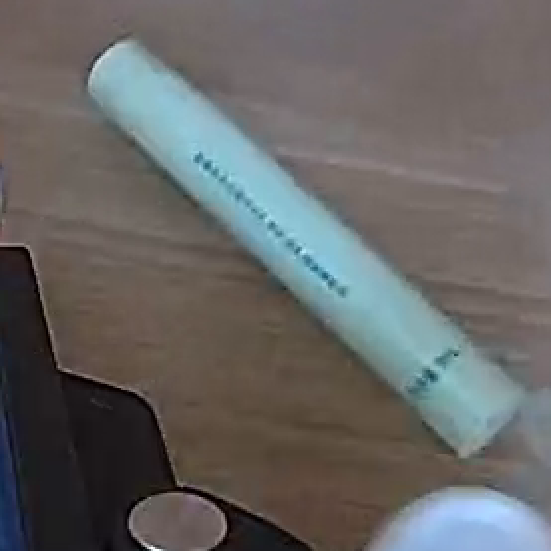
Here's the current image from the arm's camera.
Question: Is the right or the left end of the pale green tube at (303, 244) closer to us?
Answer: right

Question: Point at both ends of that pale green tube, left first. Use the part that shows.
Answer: (101, 55) and (499, 433)

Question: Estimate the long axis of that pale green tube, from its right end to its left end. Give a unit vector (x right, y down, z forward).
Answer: x=-0.68, y=-0.66, z=0.33

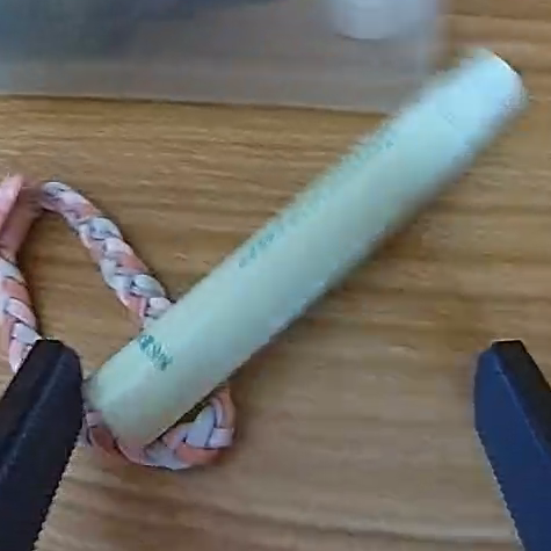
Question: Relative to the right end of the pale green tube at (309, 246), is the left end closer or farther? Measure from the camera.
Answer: closer

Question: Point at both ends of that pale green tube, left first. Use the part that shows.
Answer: (102, 420) and (510, 66)

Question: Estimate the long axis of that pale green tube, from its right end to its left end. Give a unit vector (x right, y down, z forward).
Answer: x=-0.74, y=0.64, z=-0.21

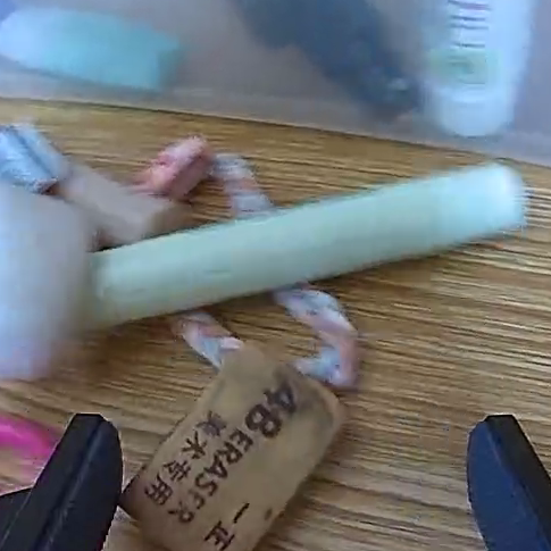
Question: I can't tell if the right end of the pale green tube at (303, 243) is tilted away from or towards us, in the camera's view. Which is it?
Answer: away

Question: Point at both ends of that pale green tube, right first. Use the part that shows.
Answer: (525, 190) and (81, 296)

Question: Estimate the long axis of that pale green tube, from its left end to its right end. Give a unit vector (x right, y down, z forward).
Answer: x=0.97, y=-0.23, z=0.08

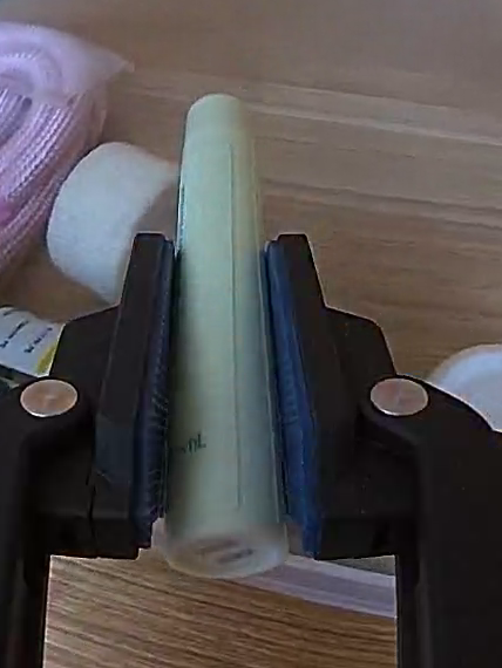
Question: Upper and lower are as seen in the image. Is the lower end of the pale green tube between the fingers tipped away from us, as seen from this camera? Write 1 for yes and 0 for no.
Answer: 0

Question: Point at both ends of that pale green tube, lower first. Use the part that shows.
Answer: (225, 578) and (215, 95)

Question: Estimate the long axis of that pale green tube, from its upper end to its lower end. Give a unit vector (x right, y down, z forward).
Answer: x=0.05, y=0.76, z=-0.65

